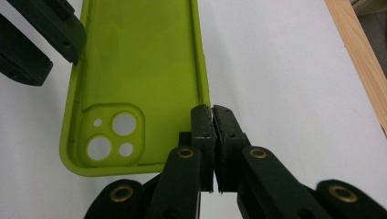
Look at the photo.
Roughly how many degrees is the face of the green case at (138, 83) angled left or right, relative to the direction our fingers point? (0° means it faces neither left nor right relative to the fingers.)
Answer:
right by 9 degrees
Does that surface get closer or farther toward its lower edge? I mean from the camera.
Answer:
closer
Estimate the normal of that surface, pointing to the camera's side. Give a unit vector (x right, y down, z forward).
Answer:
[0.13, -0.32, -0.94]
